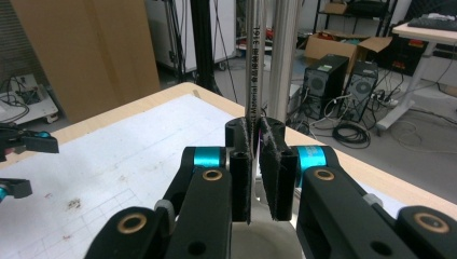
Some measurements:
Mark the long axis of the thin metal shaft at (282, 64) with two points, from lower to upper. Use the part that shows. (276, 120) and (289, 0)
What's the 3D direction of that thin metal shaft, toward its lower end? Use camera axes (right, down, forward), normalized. x=0.00, y=0.86, z=0.51
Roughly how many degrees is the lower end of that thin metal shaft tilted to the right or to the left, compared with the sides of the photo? left by 6 degrees
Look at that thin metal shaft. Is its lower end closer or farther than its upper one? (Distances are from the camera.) farther
